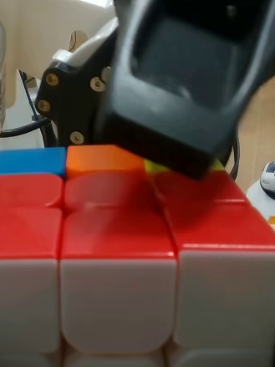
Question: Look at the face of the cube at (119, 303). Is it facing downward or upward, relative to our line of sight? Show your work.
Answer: Normal (right, down, forward): [0.10, 0.41, -0.90]
Result: downward

